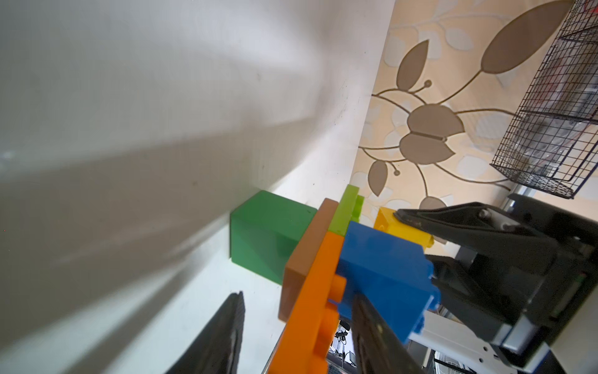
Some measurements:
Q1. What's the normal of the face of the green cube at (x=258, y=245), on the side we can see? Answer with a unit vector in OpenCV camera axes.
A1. x=-0.27, y=0.34, z=-0.90

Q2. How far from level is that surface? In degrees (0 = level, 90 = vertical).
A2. 81 deg

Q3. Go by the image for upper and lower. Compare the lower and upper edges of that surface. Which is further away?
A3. The lower edge

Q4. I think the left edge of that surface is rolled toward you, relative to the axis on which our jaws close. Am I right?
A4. No

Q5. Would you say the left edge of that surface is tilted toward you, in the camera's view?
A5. No

